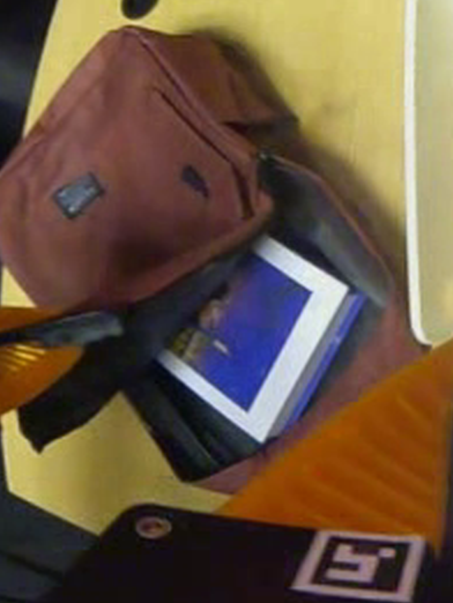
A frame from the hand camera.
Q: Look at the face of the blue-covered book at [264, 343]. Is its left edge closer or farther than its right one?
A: Farther
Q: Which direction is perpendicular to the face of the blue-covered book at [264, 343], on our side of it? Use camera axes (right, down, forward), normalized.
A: x=-0.61, y=0.02, z=-0.79
